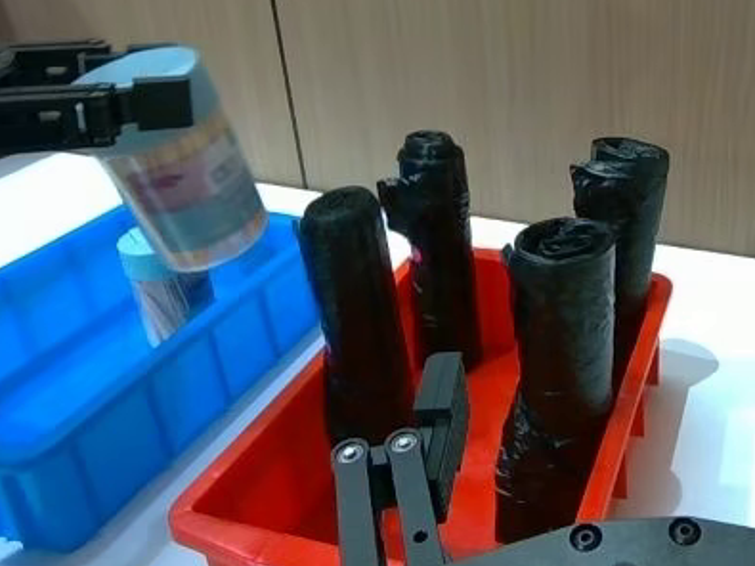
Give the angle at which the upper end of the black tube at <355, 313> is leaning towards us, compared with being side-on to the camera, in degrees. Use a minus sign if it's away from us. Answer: 31
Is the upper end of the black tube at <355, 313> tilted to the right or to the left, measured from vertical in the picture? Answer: Left.
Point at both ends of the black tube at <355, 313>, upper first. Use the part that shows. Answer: <332, 189> and <380, 442>
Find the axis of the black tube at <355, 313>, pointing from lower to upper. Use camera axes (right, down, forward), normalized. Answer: (-0.17, -0.87, -0.47)
